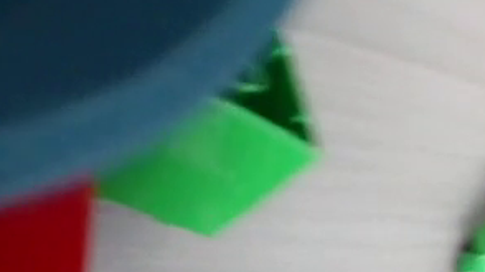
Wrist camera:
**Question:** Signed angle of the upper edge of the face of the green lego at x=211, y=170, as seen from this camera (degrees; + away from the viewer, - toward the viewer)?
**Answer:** -50

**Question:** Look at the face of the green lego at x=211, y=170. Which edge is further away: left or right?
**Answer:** Right.

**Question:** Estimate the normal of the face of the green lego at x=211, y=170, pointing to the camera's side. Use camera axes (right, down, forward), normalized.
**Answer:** (0.21, 0.73, -0.66)

